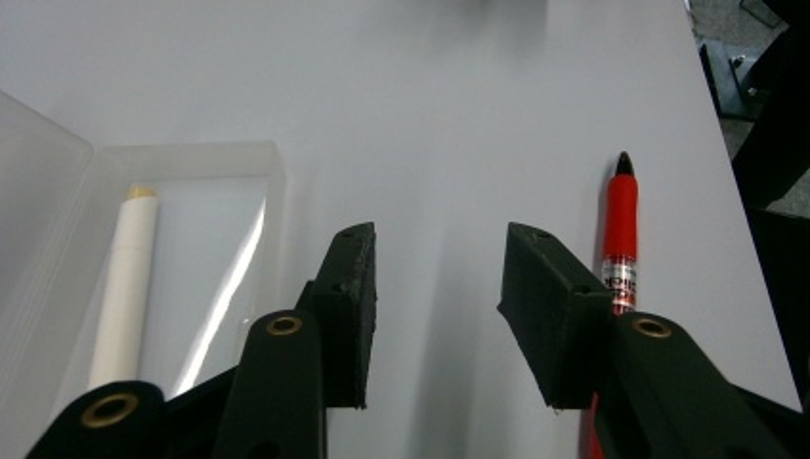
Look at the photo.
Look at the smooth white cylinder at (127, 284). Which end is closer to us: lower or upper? lower
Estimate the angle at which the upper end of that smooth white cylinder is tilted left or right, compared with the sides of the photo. 9° right
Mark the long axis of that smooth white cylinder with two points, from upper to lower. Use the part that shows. (142, 188) and (111, 387)
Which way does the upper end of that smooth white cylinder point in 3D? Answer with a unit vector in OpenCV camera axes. [-0.18, -0.86, 0.48]
